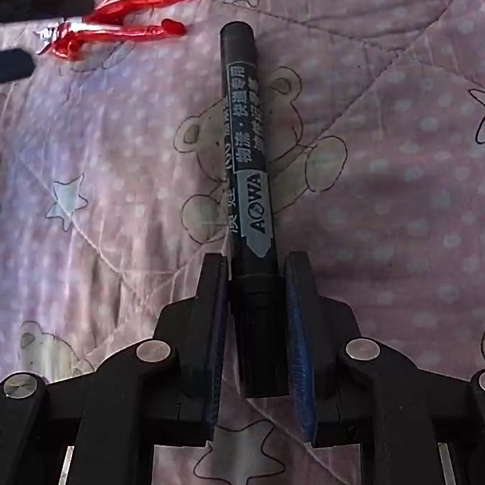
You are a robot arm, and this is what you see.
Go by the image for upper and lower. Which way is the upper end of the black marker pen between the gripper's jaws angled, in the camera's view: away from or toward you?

away

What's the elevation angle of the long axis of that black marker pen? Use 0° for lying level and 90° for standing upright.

1 degree

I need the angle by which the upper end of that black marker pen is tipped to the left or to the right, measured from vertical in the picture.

4 degrees left

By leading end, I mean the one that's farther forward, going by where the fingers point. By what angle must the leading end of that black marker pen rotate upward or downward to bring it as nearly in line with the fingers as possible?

turn it 45 degrees down

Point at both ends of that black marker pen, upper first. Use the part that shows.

x=235, y=21 and x=264, y=398

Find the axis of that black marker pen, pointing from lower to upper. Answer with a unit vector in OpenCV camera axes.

(-0.06, -0.95, 0.32)

